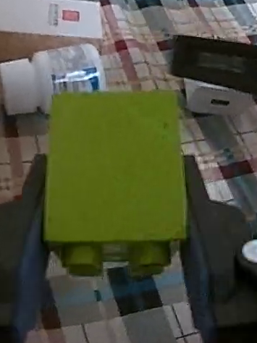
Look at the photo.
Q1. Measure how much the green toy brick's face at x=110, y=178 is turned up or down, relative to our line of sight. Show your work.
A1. Normal (right, down, forward): x=0.00, y=-0.34, z=-0.94
Result: 19° up

